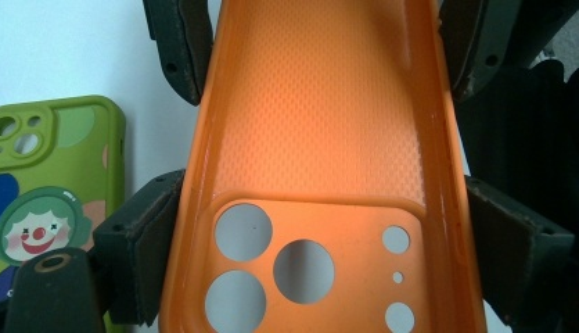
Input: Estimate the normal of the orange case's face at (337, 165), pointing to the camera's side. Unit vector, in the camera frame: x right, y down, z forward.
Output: (-0.01, -0.34, -0.94)
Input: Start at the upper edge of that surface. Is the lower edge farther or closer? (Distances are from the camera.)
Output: closer
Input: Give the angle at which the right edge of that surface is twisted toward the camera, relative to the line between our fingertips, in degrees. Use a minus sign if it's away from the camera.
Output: 1
